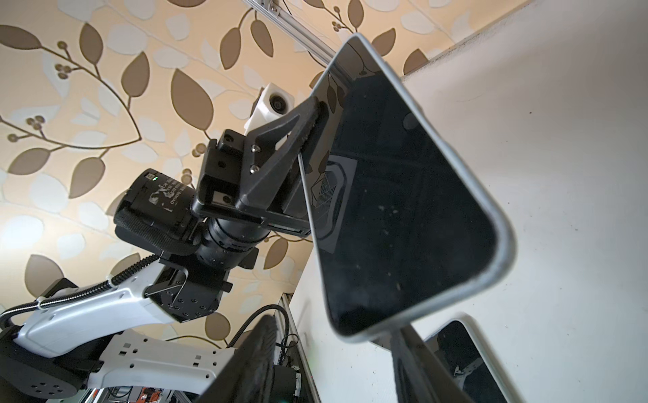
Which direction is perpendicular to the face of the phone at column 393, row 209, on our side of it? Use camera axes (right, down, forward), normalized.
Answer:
(-0.78, -0.27, -0.57)
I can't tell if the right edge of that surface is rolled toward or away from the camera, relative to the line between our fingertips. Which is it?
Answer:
toward the camera
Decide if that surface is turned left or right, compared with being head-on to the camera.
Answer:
left
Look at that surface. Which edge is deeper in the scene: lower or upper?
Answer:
the upper edge
